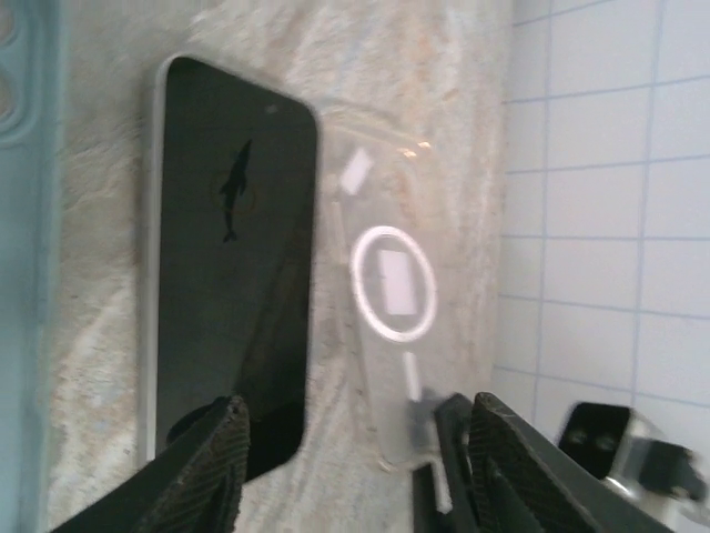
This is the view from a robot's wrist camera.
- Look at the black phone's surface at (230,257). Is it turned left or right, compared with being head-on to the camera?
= right
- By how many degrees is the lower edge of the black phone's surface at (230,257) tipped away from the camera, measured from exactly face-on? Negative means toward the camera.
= 5
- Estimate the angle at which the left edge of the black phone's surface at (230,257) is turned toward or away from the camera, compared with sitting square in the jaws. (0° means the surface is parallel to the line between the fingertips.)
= toward the camera by 54°
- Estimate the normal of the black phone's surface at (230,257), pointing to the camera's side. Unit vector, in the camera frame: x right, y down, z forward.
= (0.80, 0.09, -0.59)
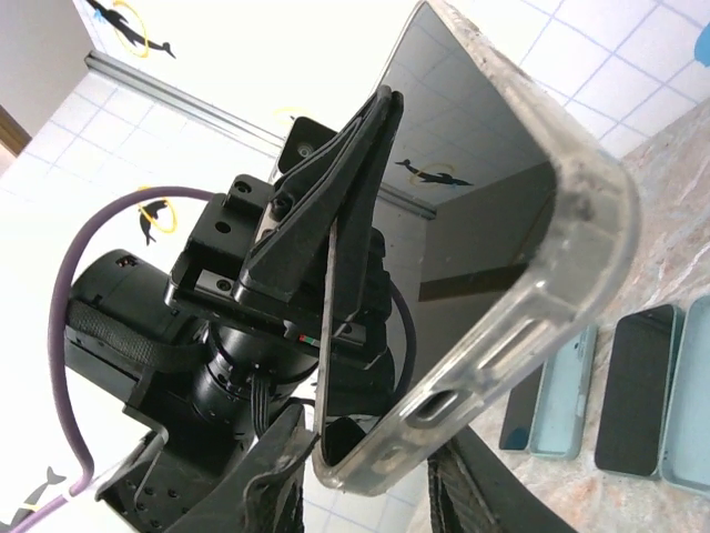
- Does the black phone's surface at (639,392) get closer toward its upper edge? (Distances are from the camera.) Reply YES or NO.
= NO
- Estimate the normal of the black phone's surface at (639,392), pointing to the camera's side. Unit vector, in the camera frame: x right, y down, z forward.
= (-0.92, -0.40, -0.02)
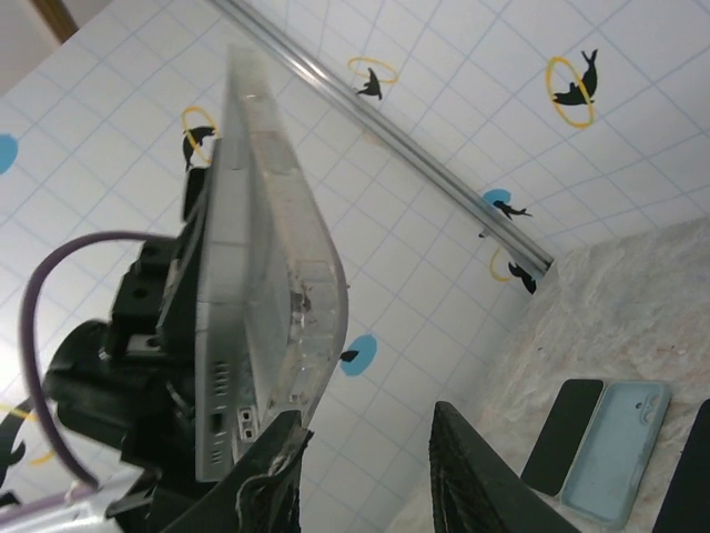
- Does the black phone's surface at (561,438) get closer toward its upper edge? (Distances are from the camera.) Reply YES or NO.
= NO
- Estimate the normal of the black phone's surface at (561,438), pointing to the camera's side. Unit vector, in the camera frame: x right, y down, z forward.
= (-0.79, -0.60, -0.08)
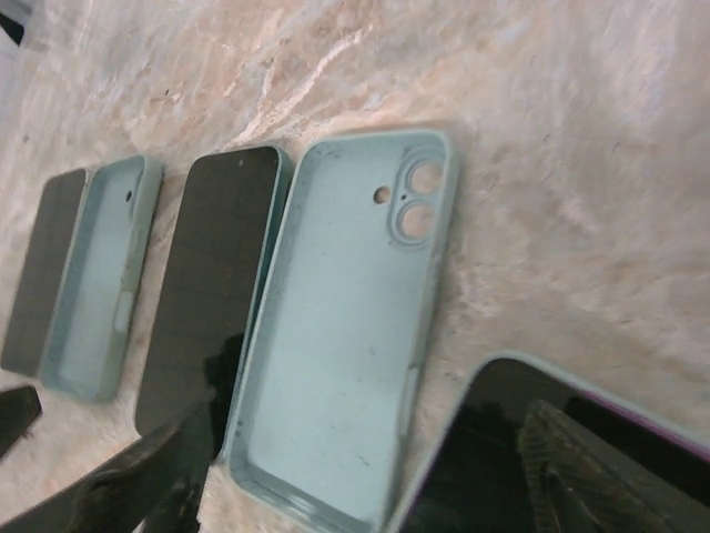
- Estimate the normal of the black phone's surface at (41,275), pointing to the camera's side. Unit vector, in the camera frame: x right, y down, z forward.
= (-0.52, -0.22, -0.82)
